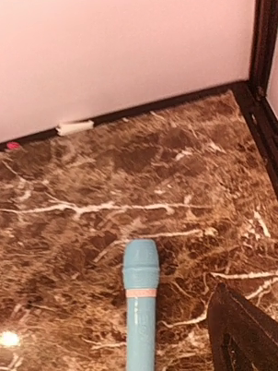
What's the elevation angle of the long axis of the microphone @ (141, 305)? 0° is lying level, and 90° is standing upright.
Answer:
6°
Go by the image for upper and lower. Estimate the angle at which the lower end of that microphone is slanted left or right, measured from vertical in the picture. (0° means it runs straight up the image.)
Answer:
1° left
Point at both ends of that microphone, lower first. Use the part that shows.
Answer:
(139, 370) and (140, 239)
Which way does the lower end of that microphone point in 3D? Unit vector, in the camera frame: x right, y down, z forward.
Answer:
x=0.04, y=0.94, z=-0.34
